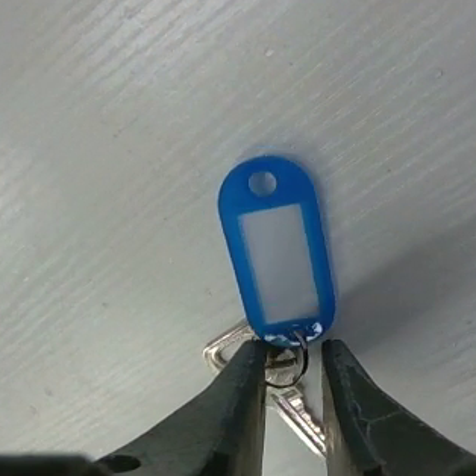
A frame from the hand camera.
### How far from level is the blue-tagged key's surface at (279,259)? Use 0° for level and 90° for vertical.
5°

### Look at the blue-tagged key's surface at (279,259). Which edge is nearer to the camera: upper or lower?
Upper

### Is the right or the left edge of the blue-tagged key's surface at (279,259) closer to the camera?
Right

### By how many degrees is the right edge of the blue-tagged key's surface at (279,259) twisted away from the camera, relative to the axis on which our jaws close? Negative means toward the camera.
-7

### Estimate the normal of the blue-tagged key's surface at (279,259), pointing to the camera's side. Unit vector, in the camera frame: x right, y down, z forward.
[-0.21, 0.36, -0.91]

